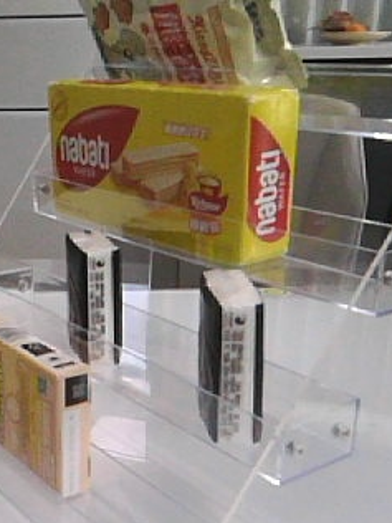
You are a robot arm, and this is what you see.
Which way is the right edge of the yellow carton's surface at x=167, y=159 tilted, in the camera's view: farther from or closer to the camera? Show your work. Normal (right, down, forward): [-0.74, 0.18, -0.65]
Result: Closer to the camera
